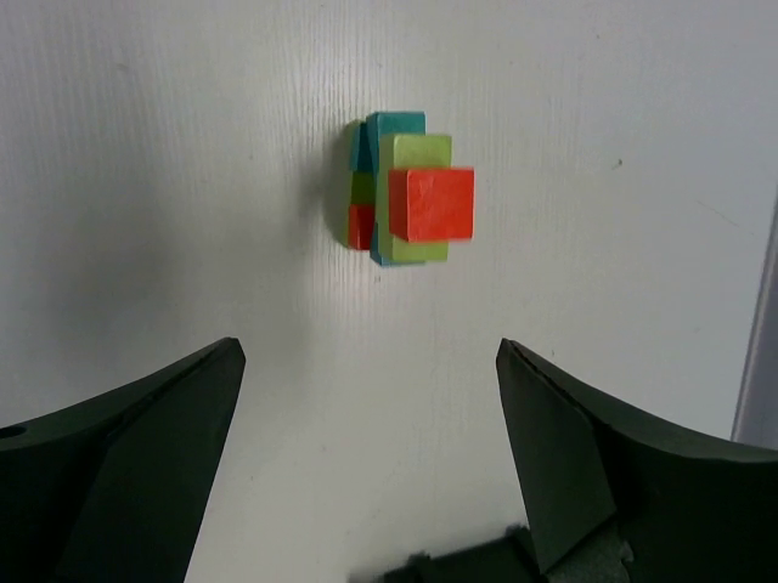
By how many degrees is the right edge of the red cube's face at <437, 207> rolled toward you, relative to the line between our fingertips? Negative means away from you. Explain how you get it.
Normal (right, down, forward): (0.27, 0.22, -0.94)
Line between the fingertips: (1.00, 0.01, 0.00)
Result: -16
